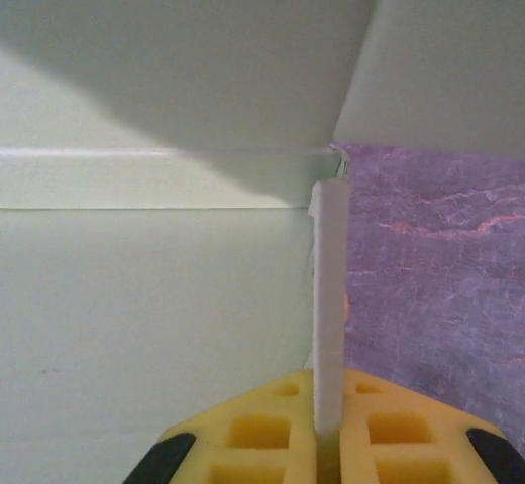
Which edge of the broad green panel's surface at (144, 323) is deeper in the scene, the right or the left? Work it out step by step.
Normal (right, down, forward): [-0.17, -0.15, -0.97]
Result: the left edge
